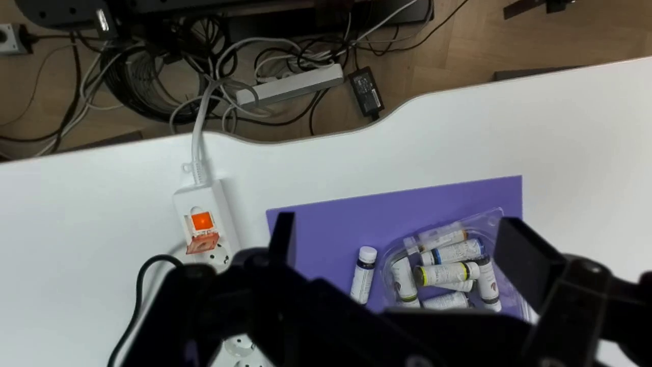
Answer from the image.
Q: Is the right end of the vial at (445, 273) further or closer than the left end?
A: Further.
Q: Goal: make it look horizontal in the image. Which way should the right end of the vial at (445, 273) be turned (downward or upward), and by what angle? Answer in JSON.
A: {"turn": "down", "degrees": 8}
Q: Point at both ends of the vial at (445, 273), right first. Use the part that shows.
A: (478, 269) and (413, 278)
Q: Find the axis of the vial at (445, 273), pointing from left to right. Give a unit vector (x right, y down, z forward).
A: [0.97, -0.06, 0.22]
